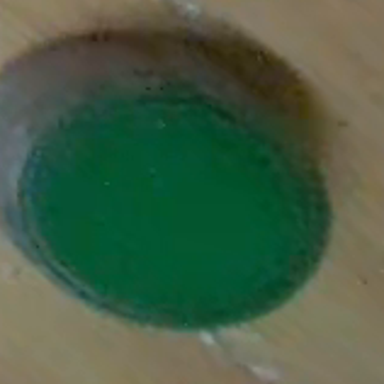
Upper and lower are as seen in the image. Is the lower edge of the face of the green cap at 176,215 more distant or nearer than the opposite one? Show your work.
Normal (right, down, forward): (0.39, 0.40, -0.83)
Result: more distant
